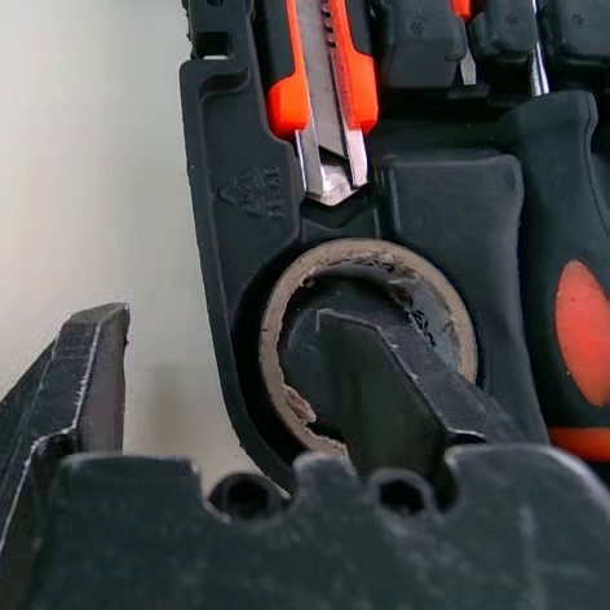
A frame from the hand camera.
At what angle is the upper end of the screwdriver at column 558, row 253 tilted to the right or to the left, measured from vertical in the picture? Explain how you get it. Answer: Ends: upper column 549, row 40; lower column 567, row 458
Result: 3 degrees left.
